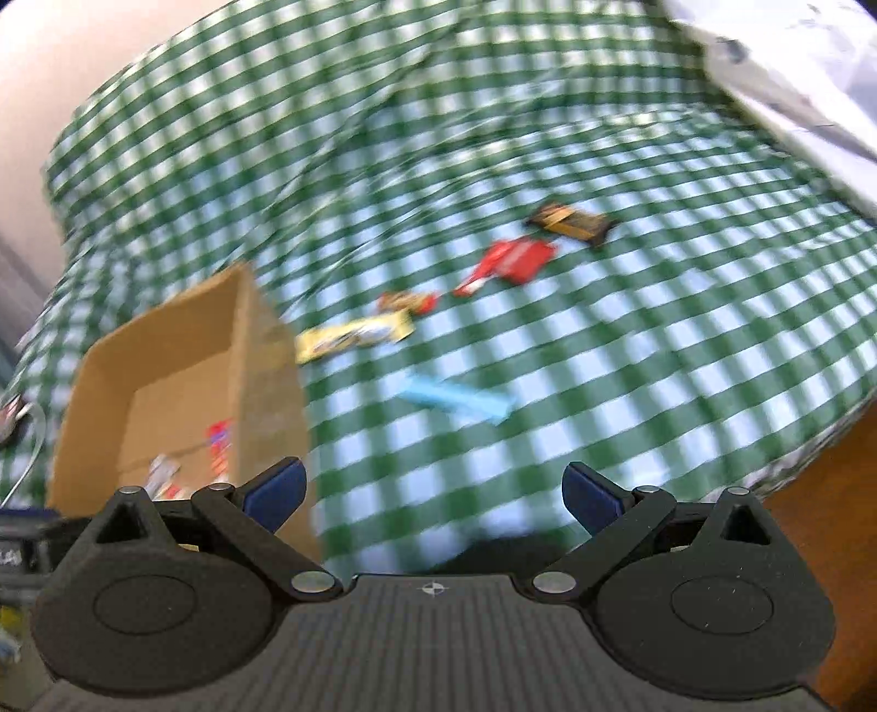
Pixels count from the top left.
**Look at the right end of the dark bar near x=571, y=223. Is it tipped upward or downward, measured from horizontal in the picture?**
Down

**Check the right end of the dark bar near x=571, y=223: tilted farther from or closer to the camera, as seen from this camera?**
Closer

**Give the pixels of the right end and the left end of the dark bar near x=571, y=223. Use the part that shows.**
x=613, y=234 and x=528, y=213

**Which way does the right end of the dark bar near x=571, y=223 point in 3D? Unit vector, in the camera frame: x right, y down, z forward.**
x=0.77, y=0.35, z=-0.54

